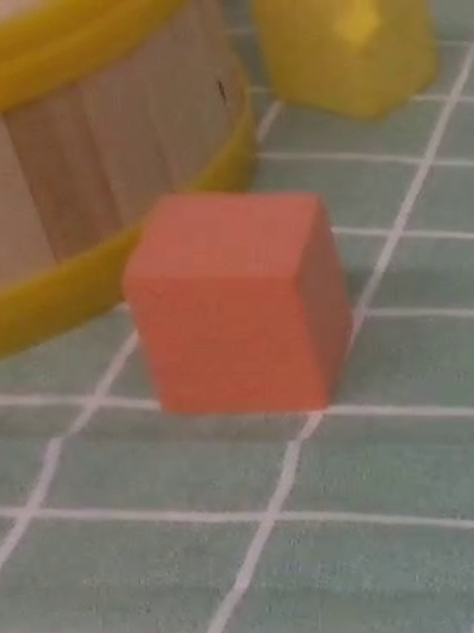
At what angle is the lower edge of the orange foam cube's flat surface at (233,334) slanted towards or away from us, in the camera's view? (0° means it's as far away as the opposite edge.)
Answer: away from us by 35°
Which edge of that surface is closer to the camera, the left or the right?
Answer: the right edge
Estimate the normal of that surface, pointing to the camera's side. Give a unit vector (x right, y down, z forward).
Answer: (-0.18, 0.56, -0.81)
